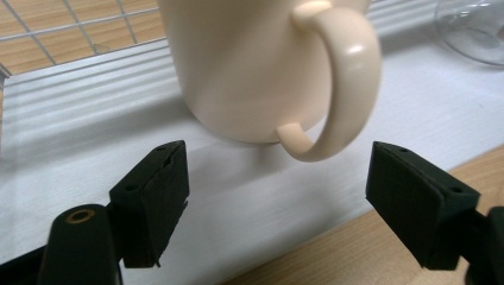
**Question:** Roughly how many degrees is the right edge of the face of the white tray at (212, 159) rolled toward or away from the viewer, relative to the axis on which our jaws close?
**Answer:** Away by 1°.

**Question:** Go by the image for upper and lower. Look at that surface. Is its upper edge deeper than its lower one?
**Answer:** Yes.

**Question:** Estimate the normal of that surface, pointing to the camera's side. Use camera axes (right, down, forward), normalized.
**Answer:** x=0.02, y=-0.49, z=-0.87

